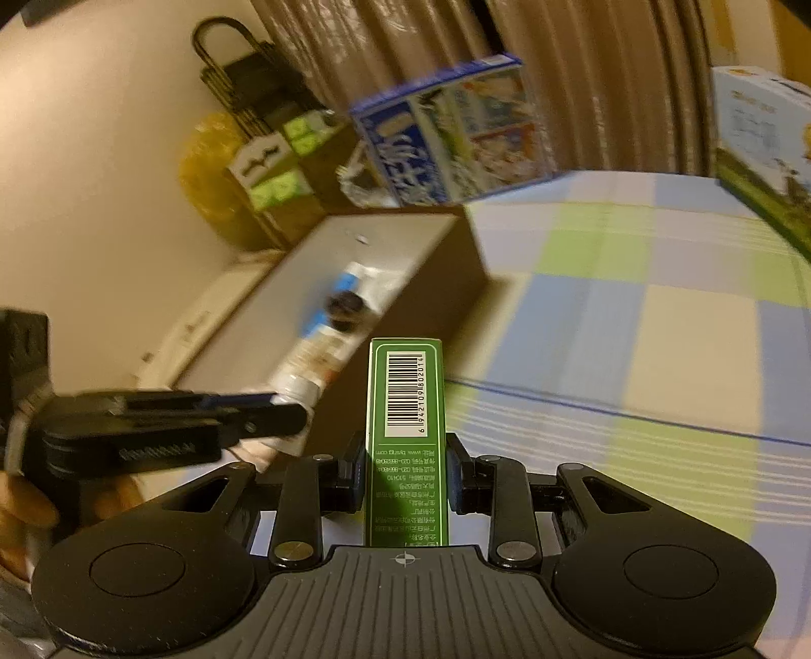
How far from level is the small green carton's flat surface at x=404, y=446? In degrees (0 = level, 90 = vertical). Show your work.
Normal (right, down, forward): (-0.03, -0.55, -0.83)
Up: (-0.39, -0.65, -0.65)
Result: 24°
